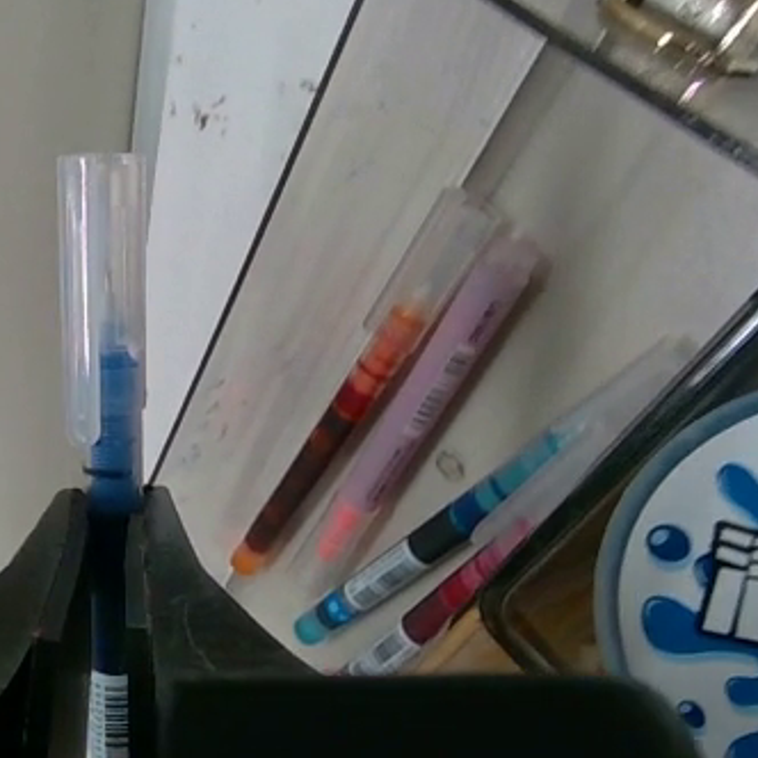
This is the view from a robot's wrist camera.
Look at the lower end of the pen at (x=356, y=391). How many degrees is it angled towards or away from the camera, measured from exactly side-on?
35° away from the camera
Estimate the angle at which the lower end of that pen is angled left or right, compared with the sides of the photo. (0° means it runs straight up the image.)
32° left
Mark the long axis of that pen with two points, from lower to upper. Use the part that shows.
(x=239, y=574) and (x=478, y=198)
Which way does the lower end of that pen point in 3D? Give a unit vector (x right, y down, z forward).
[-0.45, 0.72, 0.53]
